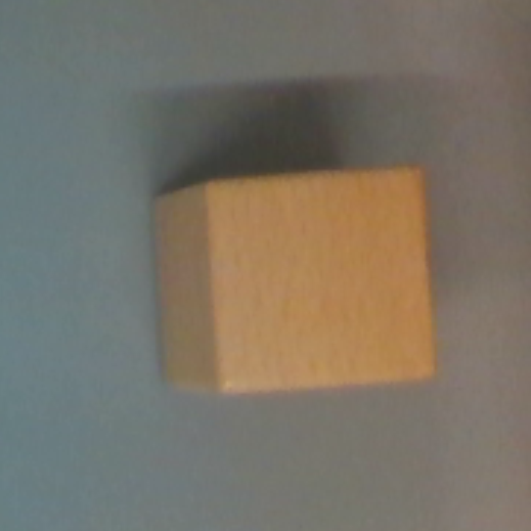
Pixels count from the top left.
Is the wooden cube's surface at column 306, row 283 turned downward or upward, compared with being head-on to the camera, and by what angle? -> 1° up
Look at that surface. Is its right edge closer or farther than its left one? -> Farther
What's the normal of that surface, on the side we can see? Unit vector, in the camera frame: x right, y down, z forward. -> [0.30, -0.03, -0.95]
